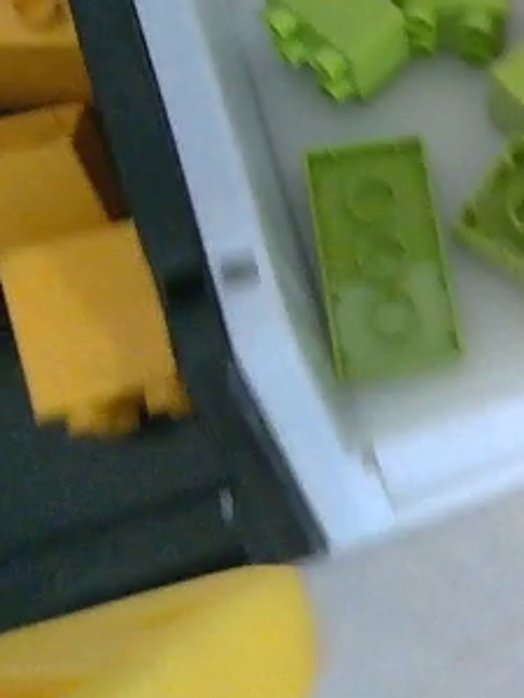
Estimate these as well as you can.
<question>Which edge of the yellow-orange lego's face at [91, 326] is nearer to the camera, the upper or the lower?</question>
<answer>Lower.</answer>
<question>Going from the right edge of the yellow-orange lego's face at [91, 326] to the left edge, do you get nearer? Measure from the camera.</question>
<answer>No.</answer>
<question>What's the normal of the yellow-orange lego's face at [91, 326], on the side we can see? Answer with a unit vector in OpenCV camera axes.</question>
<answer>x=-0.21, y=-0.14, z=-0.97</answer>
